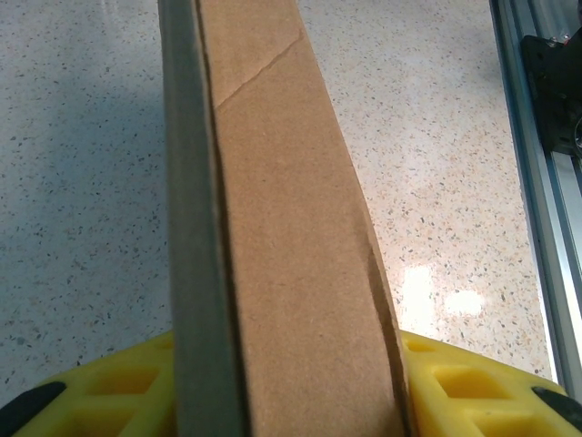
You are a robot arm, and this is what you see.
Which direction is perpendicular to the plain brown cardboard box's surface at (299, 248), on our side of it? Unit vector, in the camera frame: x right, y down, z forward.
(0.31, -0.44, -0.85)
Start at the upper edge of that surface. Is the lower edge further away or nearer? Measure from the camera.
nearer
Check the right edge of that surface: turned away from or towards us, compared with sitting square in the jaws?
away from us
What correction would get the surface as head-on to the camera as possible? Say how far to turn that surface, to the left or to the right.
turn it 20 degrees to the left
